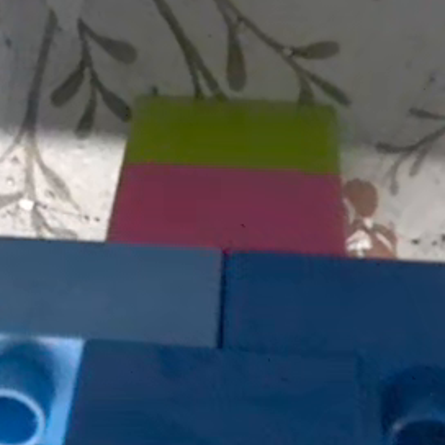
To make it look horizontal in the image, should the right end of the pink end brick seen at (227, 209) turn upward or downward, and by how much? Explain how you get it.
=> Ends: right (347, 215); left (108, 202)
Result: Turn it 3 degrees up.
